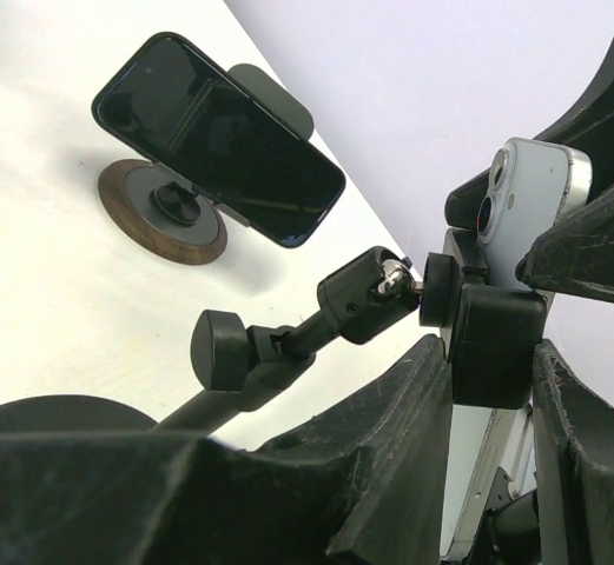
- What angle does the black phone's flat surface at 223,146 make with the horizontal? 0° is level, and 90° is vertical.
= 58°
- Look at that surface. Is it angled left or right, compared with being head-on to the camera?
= Right
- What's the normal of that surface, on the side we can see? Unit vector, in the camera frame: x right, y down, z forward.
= x=0.30, y=0.25, z=-0.92
